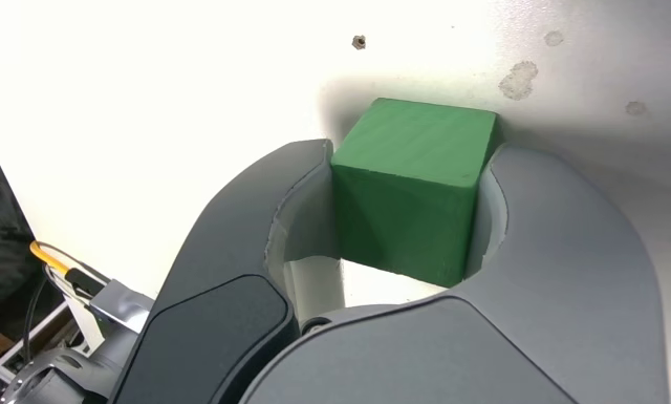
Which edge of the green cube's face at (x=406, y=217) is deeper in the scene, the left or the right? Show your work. Normal (right, down, forward): x=-0.40, y=0.54, z=-0.74
Result: left
